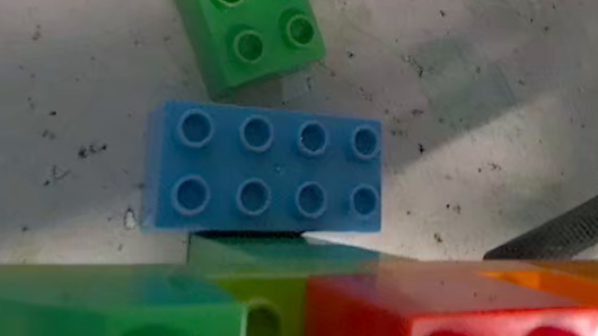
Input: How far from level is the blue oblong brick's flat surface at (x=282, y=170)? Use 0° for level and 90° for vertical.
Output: 4°
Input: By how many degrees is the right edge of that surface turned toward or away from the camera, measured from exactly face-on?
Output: 16° away
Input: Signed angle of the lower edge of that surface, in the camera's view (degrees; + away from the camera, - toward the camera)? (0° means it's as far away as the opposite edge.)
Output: -2
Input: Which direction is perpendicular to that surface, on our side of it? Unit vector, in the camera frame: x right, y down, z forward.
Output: x=0.30, y=-0.04, z=-0.95
